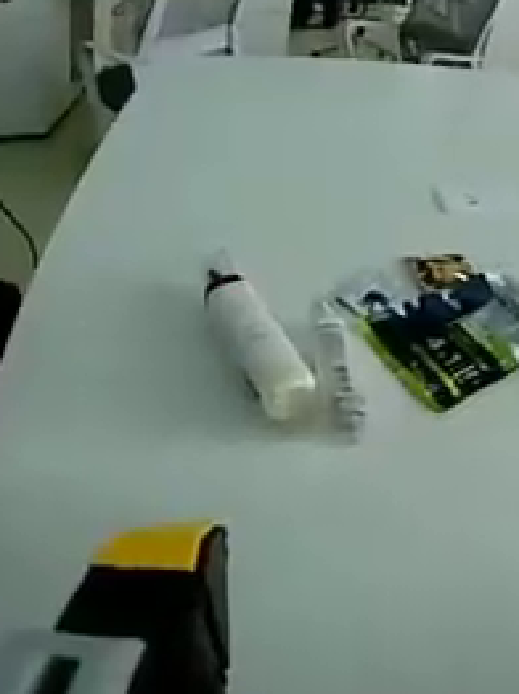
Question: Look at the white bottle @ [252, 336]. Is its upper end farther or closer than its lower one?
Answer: farther

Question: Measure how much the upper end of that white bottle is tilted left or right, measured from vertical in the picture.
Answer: 32° left

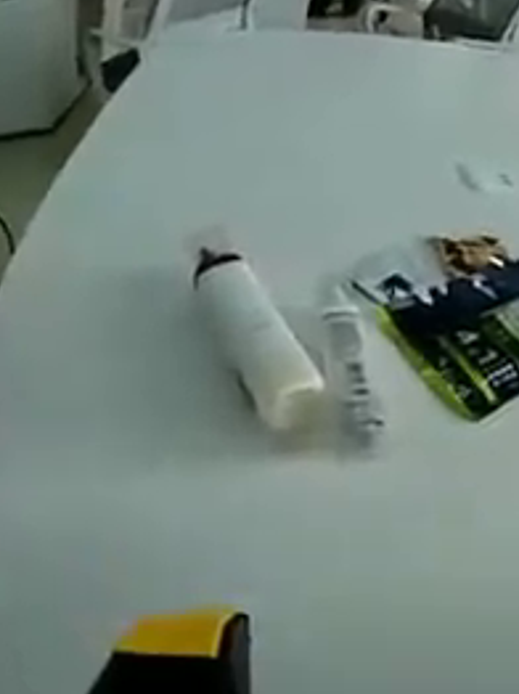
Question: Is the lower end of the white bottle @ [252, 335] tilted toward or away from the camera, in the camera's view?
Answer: toward the camera

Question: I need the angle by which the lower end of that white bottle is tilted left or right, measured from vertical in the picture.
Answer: 31° right

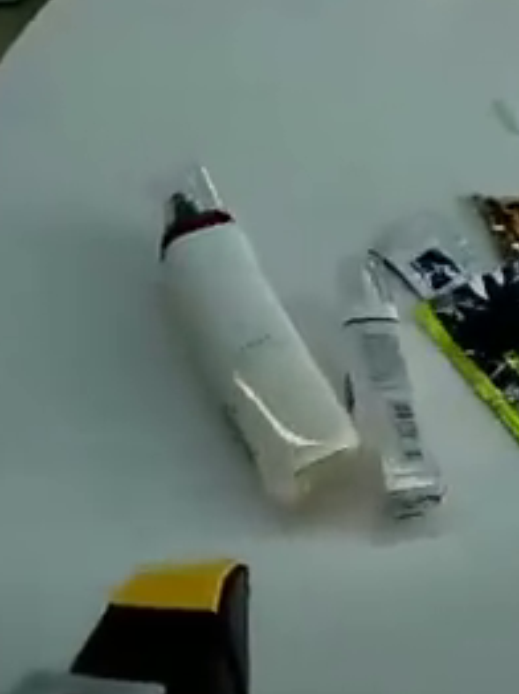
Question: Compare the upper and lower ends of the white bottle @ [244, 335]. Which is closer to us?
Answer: the lower end

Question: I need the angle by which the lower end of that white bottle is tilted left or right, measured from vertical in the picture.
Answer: 27° right

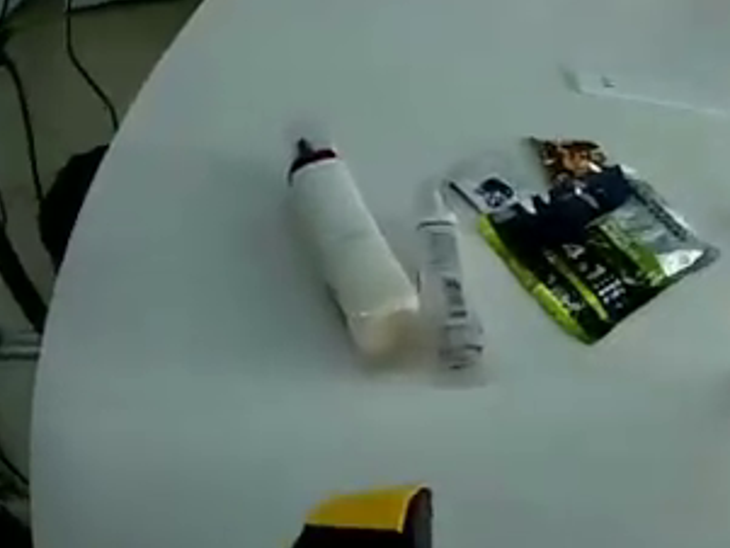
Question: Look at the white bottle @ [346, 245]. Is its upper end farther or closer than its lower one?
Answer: farther

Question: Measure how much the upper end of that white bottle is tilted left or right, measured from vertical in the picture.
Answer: 25° left

